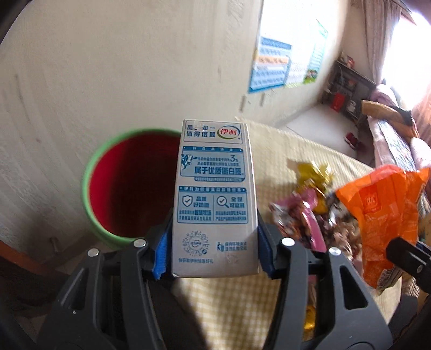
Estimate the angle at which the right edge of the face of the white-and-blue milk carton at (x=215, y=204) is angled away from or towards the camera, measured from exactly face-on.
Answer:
Away from the camera by 4°.
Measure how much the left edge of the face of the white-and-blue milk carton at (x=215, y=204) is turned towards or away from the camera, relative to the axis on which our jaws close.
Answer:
Towards the camera by 3°.
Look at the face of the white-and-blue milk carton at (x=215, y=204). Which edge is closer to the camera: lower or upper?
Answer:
The lower edge.
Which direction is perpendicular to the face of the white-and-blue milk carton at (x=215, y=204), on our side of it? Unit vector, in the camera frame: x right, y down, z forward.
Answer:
(0.07, -0.37, -0.92)
